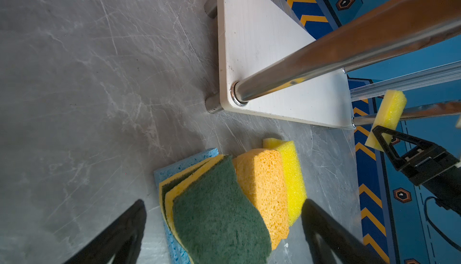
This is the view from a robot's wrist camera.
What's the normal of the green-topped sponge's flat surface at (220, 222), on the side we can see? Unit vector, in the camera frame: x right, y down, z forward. [0.64, -0.11, -0.76]
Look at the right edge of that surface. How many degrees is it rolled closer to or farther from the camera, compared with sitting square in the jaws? 37° farther
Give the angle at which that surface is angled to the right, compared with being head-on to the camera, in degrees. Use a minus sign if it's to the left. 38
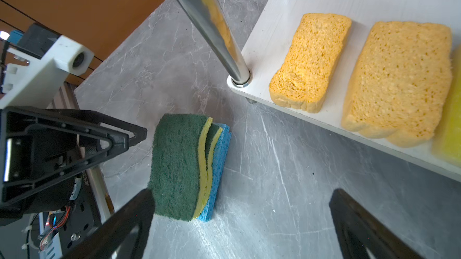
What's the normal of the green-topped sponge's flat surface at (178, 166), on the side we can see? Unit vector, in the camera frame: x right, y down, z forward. [-0.34, -0.24, -0.91]
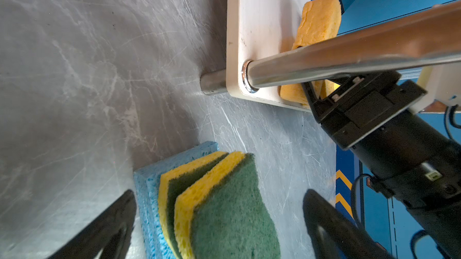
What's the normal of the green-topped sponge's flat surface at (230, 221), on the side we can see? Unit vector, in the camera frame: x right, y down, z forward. [0.76, 0.03, -0.65]
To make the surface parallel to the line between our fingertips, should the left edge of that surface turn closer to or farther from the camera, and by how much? Turn it 45° farther from the camera
